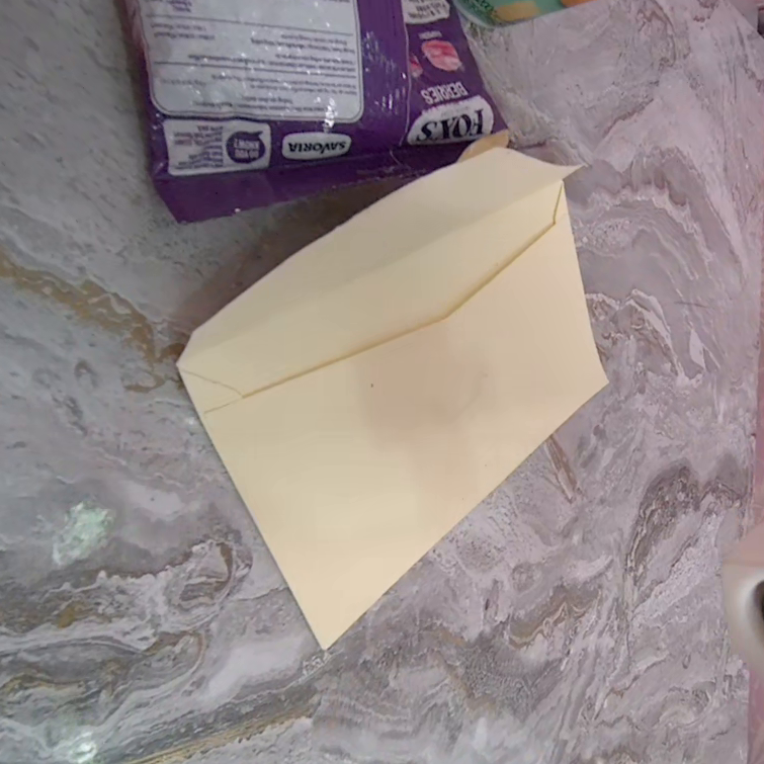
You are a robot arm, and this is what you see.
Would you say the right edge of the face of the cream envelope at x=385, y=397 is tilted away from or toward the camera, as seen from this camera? away from the camera
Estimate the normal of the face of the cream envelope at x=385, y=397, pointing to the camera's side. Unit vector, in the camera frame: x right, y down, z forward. x=0.64, y=0.00, z=-0.77
